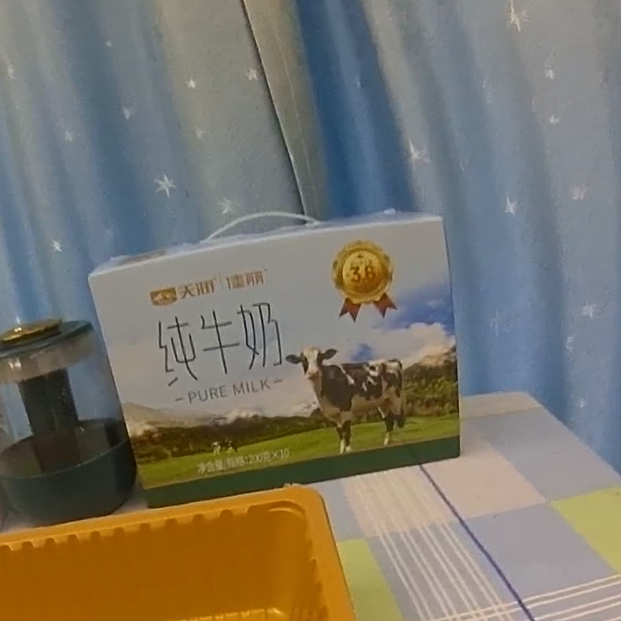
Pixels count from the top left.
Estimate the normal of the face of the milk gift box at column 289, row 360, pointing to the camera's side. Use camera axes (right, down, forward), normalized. x=0.17, y=0.14, z=-0.98
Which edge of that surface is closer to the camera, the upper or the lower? the upper edge
